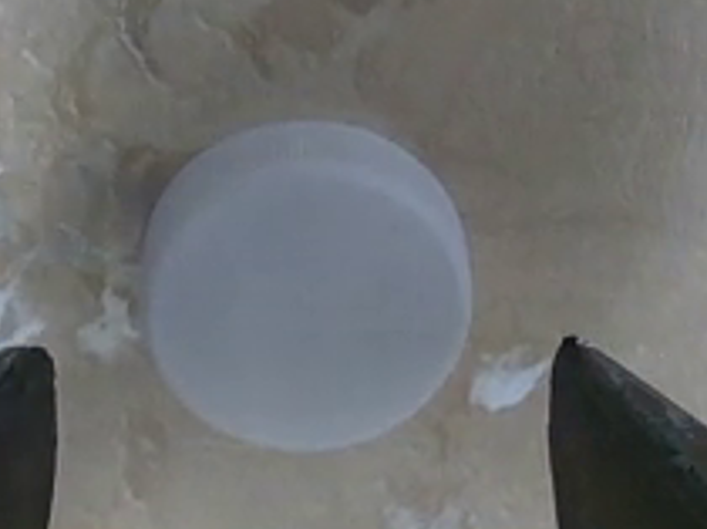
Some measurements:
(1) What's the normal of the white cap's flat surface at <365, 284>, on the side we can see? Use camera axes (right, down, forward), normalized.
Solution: x=-0.02, y=0.32, z=-0.95
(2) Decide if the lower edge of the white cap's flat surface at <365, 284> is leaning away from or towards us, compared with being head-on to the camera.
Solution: away
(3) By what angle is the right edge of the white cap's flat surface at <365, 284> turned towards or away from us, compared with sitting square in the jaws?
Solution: 3° towards
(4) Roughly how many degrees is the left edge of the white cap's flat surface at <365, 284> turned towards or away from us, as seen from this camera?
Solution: 1° away
